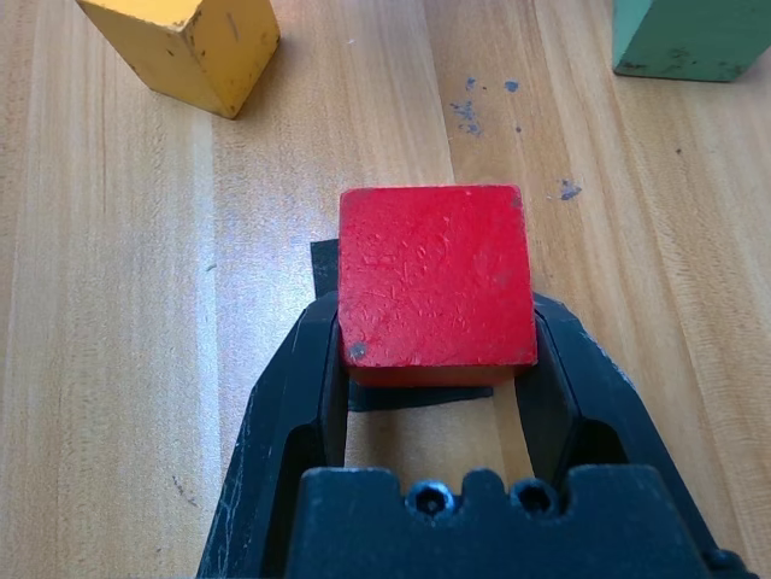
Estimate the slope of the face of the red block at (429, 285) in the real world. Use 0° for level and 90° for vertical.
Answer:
2°
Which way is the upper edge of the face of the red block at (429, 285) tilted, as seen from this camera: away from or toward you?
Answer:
away
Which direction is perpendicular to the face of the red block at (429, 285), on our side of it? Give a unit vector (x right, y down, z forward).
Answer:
[-0.04, -0.29, -0.96]
